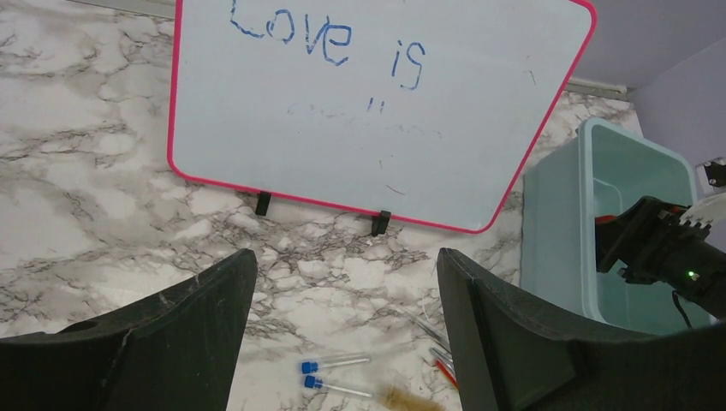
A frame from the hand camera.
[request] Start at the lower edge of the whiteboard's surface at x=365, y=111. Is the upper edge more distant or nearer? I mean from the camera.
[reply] Nearer
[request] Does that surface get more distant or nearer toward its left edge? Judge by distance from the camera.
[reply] Nearer
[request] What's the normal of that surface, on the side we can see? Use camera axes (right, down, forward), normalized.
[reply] x=0.14, y=0.49, z=-0.86
